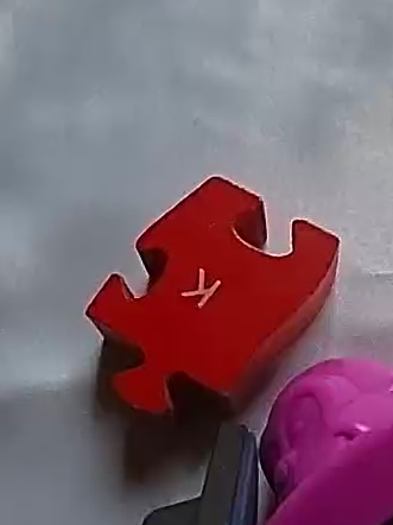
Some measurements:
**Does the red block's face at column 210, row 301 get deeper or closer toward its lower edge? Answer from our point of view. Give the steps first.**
Normal (right, down, forward): (-0.14, -0.40, -0.91)
Result: closer

